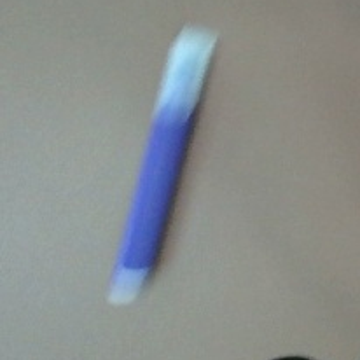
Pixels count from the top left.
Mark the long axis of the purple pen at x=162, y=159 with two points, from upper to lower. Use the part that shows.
x=197, y=26 and x=124, y=303
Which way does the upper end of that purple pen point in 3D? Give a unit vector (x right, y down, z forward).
x=0.18, y=-0.88, z=-0.44
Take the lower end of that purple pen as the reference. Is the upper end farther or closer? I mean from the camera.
closer
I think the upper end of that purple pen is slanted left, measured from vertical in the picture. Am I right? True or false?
false
